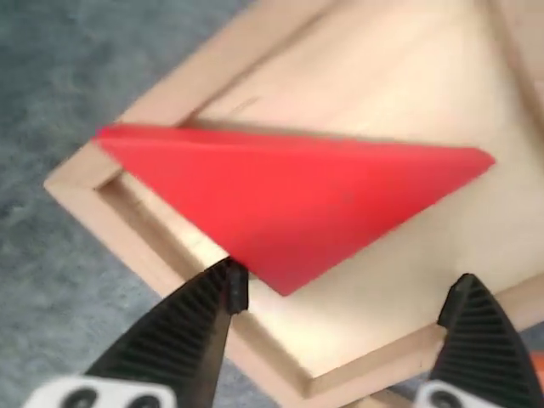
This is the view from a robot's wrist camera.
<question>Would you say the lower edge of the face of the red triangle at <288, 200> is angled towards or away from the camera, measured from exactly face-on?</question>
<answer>Away.</answer>
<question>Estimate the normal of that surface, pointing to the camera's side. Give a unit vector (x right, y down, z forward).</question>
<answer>[-0.03, 0.50, -0.87]</answer>
